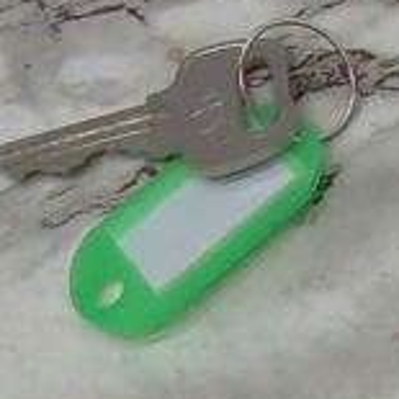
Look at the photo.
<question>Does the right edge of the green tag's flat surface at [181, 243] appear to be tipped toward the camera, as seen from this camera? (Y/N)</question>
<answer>Y</answer>
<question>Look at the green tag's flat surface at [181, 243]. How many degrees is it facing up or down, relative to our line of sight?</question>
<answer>Up by 30°</answer>
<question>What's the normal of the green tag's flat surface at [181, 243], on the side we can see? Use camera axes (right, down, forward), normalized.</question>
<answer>[-0.46, -0.47, -0.75]</answer>
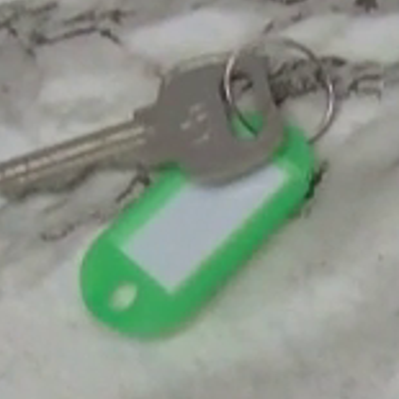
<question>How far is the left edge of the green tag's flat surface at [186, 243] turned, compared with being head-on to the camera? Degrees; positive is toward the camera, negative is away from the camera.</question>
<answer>-28</answer>
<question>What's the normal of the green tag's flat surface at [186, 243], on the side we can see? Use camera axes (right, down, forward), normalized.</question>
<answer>[-0.42, -0.42, -0.81]</answer>
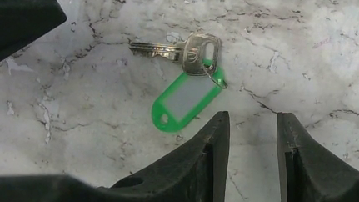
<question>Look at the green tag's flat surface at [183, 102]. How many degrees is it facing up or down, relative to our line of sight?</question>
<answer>Down by 3°</answer>
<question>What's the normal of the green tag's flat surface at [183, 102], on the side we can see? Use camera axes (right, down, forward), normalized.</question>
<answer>[-0.36, 0.05, -0.93]</answer>
